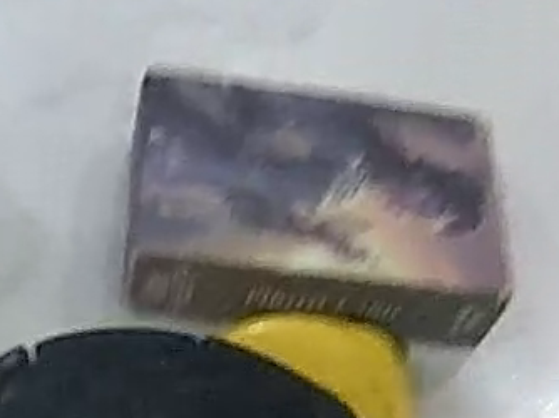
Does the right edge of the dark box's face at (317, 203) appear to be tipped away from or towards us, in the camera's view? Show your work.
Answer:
Normal (right, down, forward): (0.20, -0.61, -0.76)
Result: Away from us
